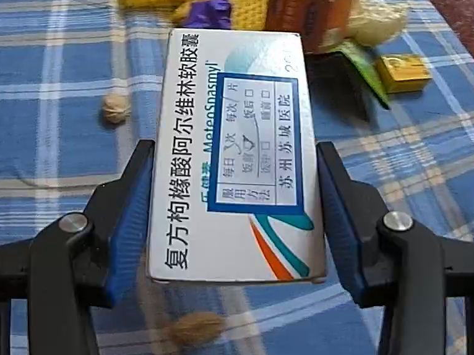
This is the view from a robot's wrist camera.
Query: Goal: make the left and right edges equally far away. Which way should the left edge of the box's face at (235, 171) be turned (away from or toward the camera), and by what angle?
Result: turn it 4 degrees away from the camera
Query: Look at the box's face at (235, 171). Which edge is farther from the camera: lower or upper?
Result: upper
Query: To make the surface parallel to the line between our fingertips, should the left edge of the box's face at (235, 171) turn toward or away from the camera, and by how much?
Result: turn it 4 degrees away from the camera
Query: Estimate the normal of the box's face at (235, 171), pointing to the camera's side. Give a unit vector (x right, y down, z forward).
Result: [0.08, -0.33, -0.94]
